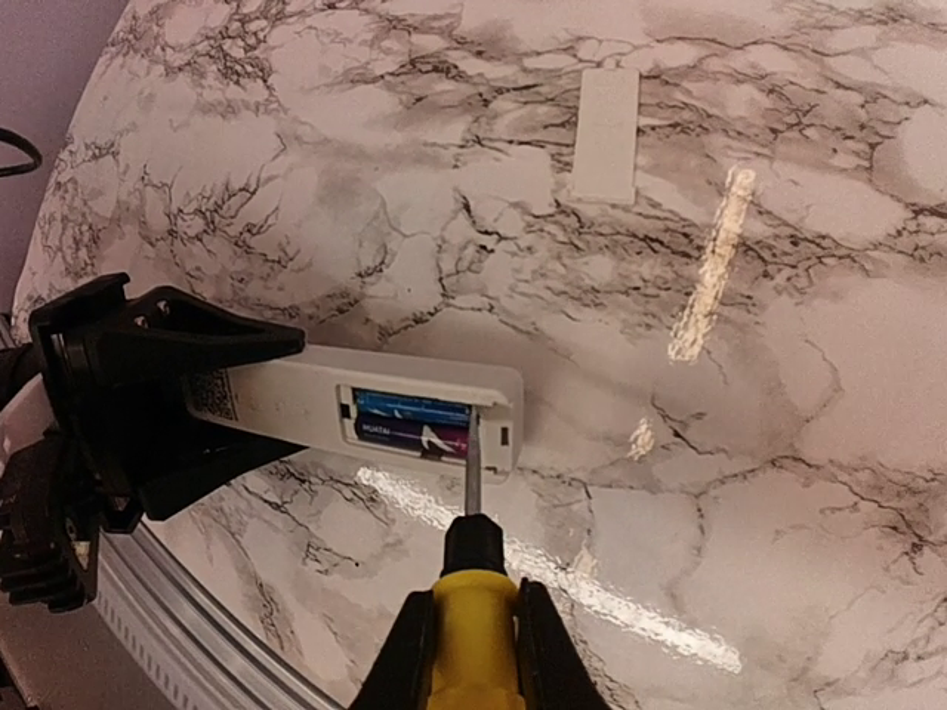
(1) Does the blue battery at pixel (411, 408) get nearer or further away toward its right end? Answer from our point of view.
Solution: nearer
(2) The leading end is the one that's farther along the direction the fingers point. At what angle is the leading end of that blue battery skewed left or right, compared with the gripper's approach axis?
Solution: left by 73 deg
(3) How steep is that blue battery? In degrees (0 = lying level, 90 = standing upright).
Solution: 8 deg
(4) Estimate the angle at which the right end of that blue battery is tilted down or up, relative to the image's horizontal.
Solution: down by 8 deg
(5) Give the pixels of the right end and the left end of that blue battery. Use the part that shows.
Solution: (469, 416) and (352, 400)
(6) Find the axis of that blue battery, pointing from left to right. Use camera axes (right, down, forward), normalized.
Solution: x=0.96, y=0.09, z=-0.26
